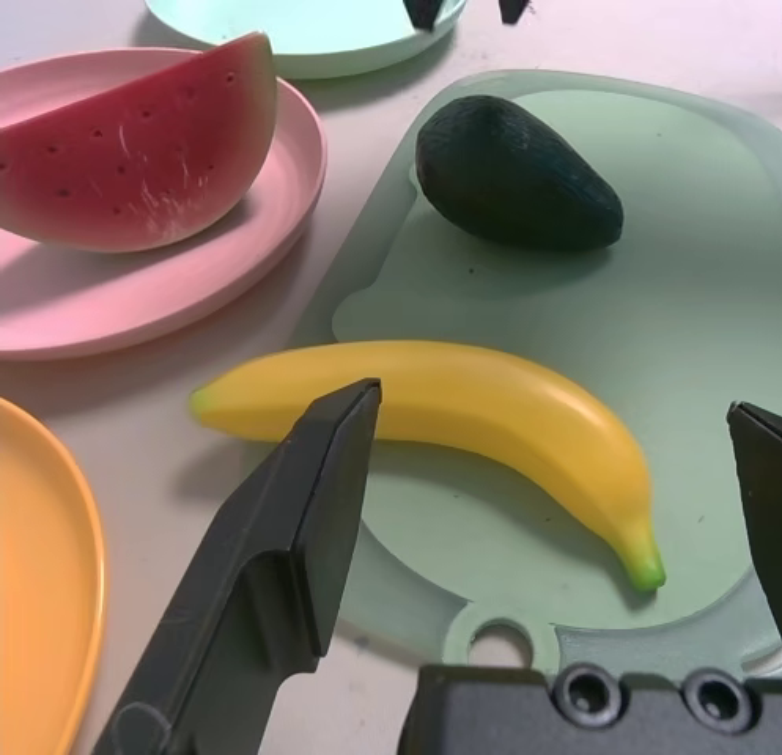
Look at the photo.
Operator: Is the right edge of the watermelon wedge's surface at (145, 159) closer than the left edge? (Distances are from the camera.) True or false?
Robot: false
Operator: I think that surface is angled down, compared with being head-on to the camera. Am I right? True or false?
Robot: true
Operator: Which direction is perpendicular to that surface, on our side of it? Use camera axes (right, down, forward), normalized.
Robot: (0.47, 0.53, -0.71)
